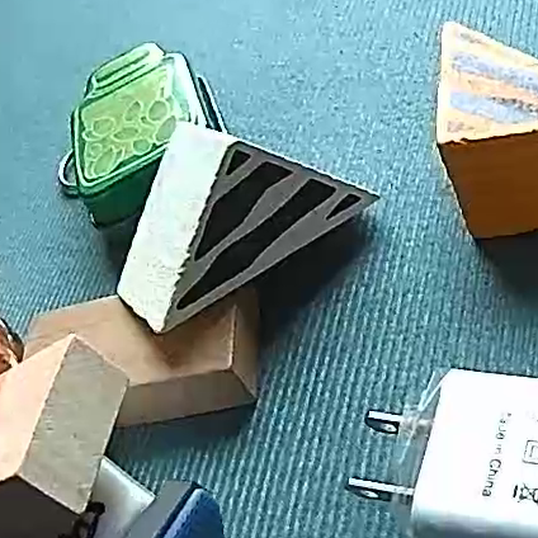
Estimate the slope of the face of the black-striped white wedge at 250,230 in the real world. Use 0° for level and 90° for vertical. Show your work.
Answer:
Normal (right, down, forward): [0.47, 0.29, -0.83]
Up: [-0.42, -0.59, -0.69]
Result: 78°
